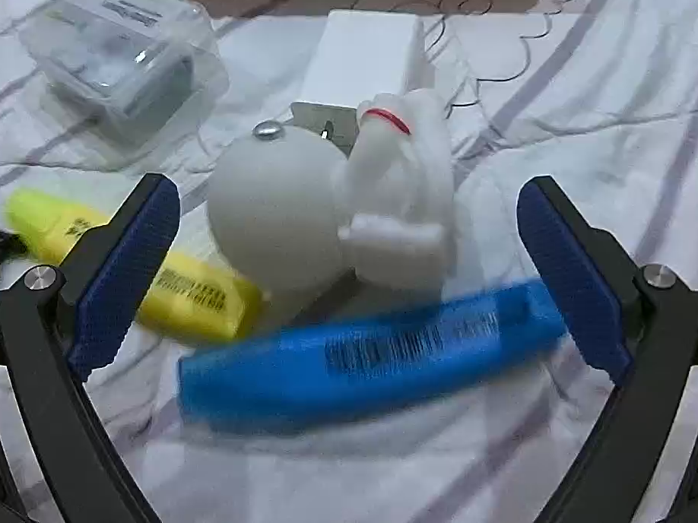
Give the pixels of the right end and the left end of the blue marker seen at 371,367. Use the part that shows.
558,305 and 177,394
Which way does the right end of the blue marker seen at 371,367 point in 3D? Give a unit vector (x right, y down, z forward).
x=0.97, y=-0.23, z=0.02
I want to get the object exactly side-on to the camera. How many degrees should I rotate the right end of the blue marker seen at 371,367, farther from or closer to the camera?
Turn it 1 degree closer to the camera.
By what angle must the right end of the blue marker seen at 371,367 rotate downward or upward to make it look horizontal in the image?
Turn it 13 degrees downward.
